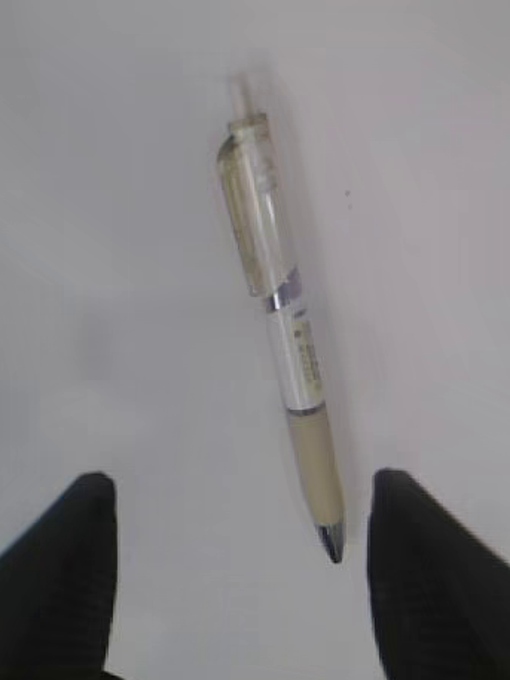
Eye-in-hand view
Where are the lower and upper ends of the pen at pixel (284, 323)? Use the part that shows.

(342, 561) and (228, 86)

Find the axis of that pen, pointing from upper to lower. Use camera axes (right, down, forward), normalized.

(0.23, 0.93, 0.30)

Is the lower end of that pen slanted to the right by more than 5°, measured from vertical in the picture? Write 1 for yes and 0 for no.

1

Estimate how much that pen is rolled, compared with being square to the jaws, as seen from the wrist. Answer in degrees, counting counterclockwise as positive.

15

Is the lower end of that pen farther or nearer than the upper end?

farther

